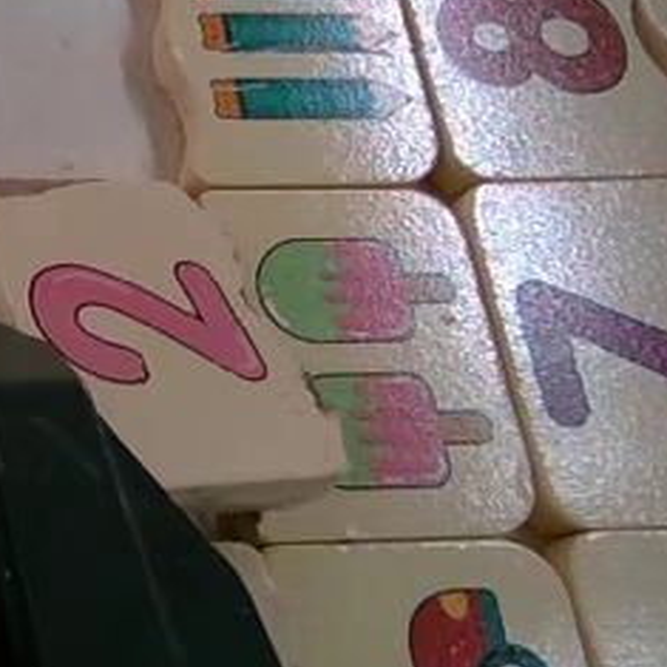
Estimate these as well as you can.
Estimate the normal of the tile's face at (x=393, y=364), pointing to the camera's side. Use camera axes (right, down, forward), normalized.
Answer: (0.41, -0.33, -0.85)
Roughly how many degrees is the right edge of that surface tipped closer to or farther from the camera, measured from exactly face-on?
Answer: farther by 28°
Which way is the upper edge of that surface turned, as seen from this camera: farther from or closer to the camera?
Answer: farther
